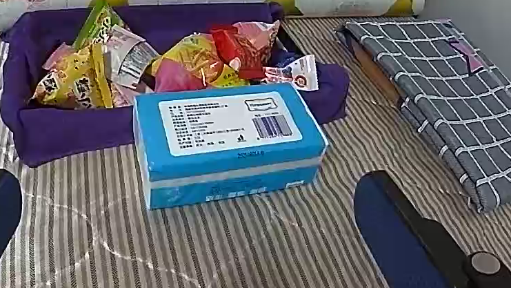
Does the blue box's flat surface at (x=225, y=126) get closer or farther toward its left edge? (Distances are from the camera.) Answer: closer
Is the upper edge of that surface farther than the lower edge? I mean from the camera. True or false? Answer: true
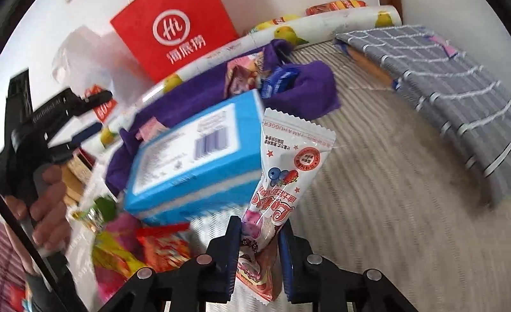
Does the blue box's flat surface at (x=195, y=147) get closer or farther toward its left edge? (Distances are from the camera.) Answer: farther
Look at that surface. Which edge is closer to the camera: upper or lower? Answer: lower
